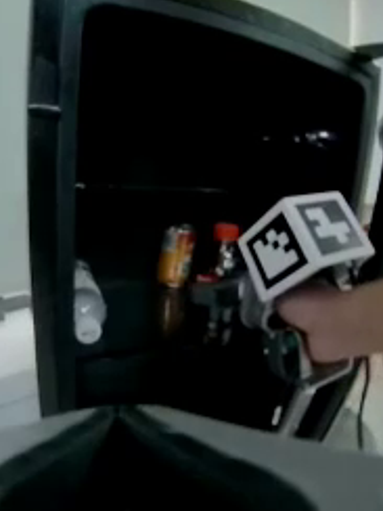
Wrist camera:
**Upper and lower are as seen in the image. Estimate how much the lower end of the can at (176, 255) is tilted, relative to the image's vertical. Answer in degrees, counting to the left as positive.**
11

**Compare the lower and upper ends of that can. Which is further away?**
Lower

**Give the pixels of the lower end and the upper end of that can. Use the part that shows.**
(170, 287) and (182, 223)

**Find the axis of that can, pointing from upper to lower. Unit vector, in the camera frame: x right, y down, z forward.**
(-0.19, 0.93, 0.32)

